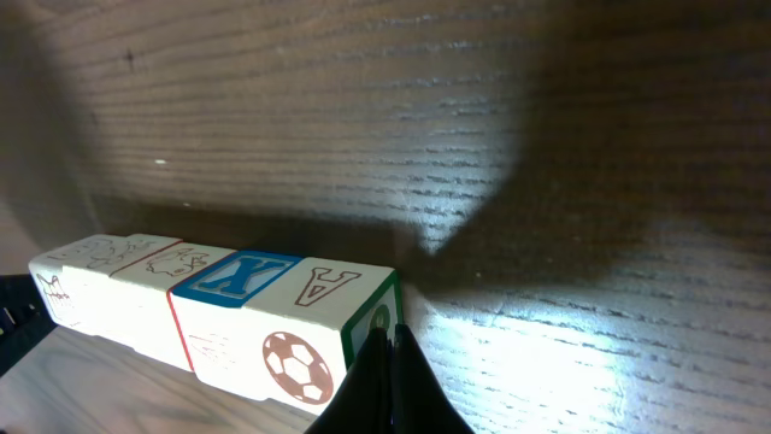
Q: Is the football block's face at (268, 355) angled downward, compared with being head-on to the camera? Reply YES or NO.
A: YES
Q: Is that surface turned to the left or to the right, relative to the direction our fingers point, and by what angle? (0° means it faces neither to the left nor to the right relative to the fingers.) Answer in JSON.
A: {"direction": "left", "degrees": 25}
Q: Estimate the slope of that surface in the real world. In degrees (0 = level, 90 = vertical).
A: 2 deg
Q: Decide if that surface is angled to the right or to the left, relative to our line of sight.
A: left
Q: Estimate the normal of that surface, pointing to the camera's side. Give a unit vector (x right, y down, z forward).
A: [-0.42, 0.34, -0.84]
